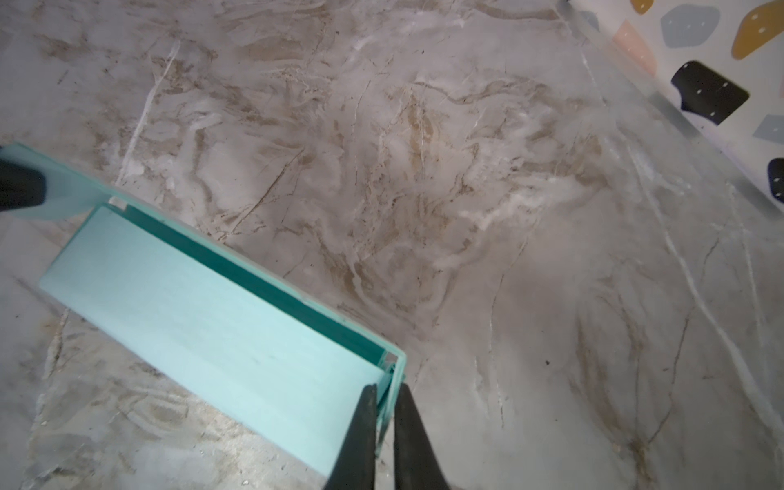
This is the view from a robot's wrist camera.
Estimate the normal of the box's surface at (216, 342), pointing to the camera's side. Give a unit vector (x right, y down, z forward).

[-0.01, -0.22, -0.98]

